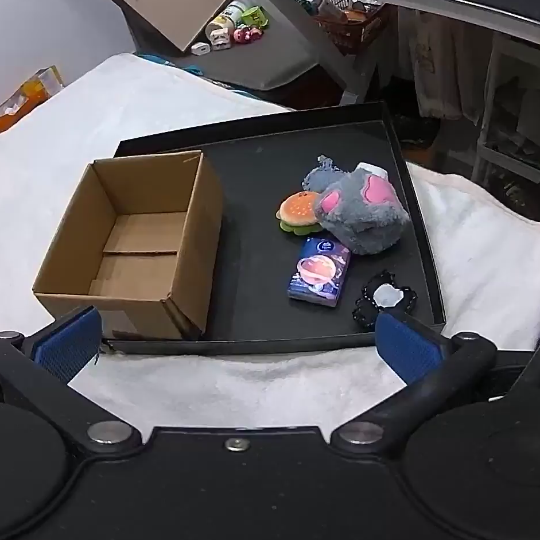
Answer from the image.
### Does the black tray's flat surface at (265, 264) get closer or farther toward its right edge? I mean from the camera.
Closer.

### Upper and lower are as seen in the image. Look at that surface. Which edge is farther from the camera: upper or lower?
Upper.

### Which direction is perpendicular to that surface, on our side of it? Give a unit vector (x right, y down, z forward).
[-0.16, -0.55, -0.82]

